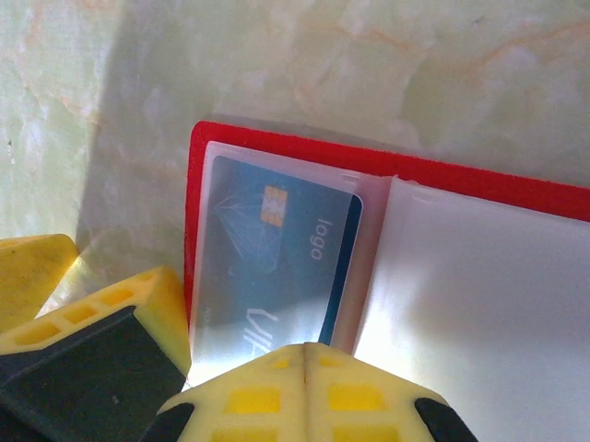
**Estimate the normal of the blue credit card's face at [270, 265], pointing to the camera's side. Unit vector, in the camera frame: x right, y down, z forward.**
(-0.58, 0.12, -0.80)

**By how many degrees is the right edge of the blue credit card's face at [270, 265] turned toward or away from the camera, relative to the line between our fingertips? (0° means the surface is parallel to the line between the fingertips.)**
Toward by 35 degrees

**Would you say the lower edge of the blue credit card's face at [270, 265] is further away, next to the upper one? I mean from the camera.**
Yes

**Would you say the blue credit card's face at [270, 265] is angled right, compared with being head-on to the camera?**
No

